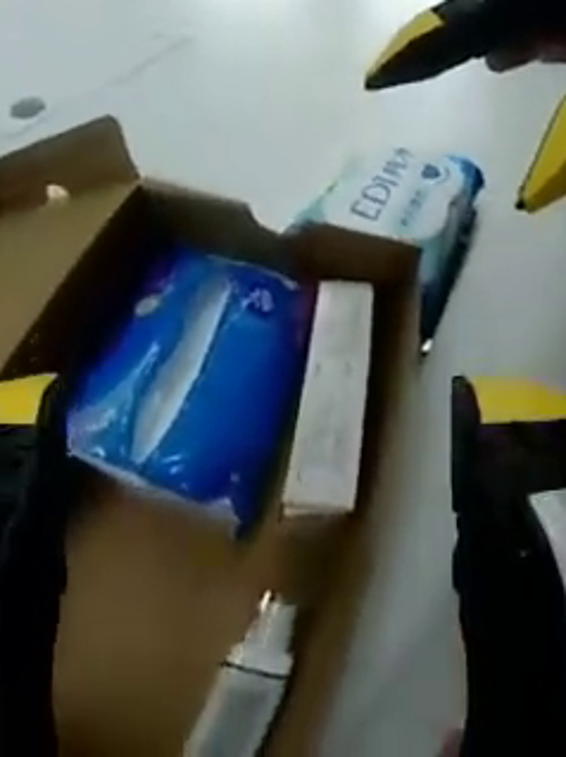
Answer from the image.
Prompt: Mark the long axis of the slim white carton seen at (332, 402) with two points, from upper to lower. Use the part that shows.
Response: (344, 281) and (316, 521)

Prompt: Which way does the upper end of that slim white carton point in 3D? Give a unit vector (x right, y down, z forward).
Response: (0.15, -0.87, 0.47)

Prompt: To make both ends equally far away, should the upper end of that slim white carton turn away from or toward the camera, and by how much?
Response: Turn it toward the camera by 28°.

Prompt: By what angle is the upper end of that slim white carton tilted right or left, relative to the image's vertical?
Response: Right by 7°.

